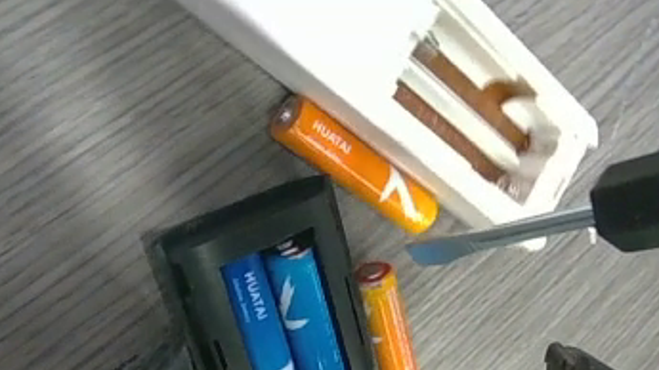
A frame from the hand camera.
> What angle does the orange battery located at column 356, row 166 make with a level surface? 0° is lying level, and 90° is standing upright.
6°
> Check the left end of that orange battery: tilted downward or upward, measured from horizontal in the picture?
upward
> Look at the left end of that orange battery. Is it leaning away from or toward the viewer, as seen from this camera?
toward the viewer
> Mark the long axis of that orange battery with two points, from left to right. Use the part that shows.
column 278, row 109 and column 432, row 222
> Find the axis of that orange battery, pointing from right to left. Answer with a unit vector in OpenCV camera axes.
x=-0.75, y=-0.52, z=-0.42
